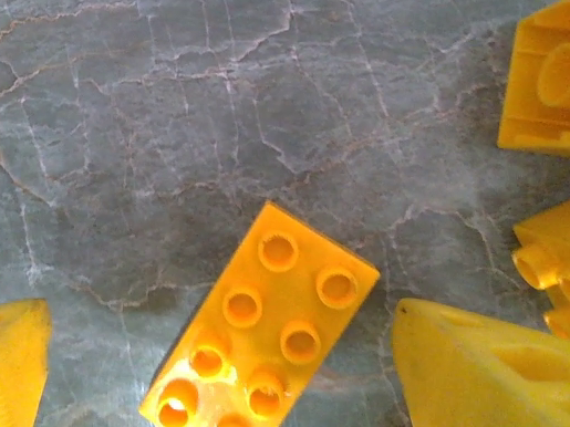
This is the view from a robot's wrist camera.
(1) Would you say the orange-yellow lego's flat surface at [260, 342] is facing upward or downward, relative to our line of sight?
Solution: Down
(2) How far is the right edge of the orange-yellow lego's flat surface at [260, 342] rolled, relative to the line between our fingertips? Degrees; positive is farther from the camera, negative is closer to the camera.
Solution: -8
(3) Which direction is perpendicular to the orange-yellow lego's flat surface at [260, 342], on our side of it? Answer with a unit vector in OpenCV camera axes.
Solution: (0.01, 0.15, -0.99)
